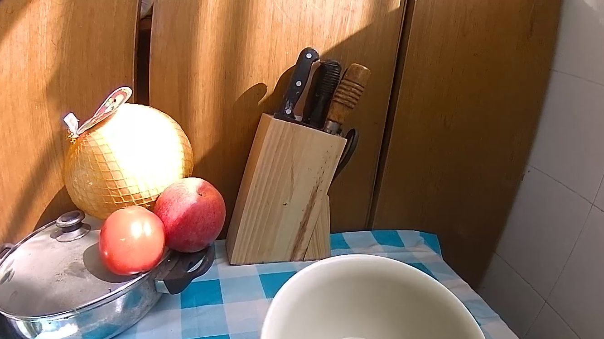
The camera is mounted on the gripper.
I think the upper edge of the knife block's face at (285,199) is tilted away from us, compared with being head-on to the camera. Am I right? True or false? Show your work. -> Normal (right, down, forward): [0.26, 0.27, -0.93]
Result: False.
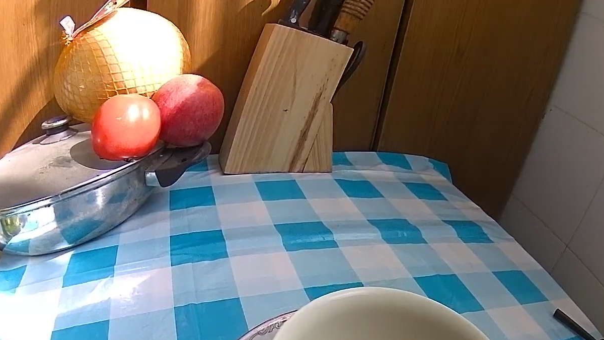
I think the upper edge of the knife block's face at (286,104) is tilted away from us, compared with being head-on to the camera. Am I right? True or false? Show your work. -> Normal (right, down, forward): [0.27, 0.38, -0.89]
Result: False.
